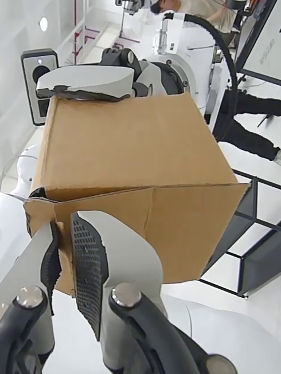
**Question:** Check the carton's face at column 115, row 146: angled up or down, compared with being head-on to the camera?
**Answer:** up

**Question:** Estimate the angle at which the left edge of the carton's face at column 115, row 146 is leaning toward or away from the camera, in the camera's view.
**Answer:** toward by 7 degrees

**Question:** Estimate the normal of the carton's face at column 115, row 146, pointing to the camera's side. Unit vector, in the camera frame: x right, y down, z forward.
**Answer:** [0.13, -0.74, -0.66]

